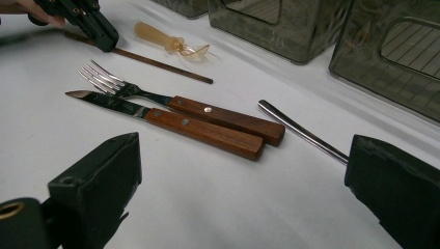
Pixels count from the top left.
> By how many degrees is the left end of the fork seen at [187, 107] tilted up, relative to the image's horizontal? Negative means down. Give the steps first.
Ends: left [78, 75]; right [283, 135]
Result: 16
